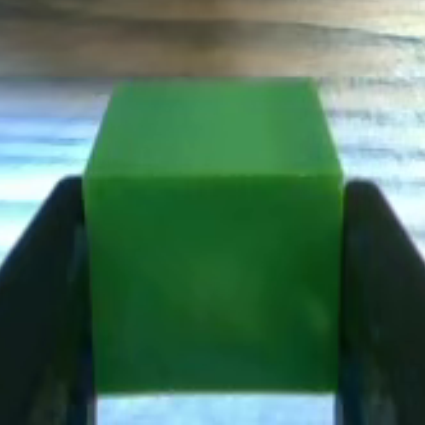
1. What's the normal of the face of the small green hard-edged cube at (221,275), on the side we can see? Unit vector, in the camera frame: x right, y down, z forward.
x=0.01, y=0.38, z=-0.93
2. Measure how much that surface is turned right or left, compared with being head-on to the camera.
right by 1°
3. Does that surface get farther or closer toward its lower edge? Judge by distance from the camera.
farther
